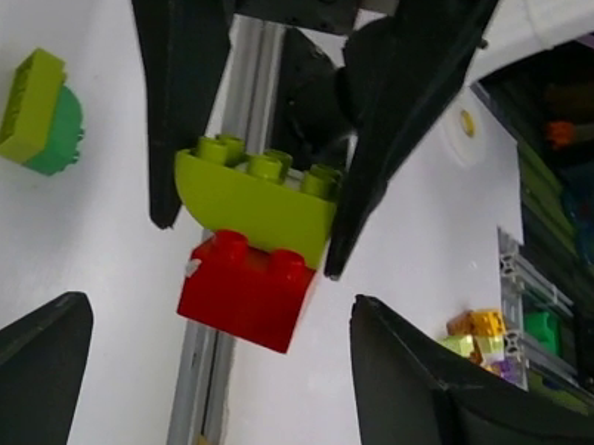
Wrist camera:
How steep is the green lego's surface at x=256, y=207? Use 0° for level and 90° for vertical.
68°.

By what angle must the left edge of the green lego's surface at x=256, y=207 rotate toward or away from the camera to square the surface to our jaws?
Turn it 16° toward the camera.

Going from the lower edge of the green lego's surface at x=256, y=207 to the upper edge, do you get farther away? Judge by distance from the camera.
No.

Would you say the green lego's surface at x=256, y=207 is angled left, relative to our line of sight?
Yes.

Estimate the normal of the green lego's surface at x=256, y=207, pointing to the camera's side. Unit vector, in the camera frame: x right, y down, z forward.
(-0.19, 0.24, -0.95)

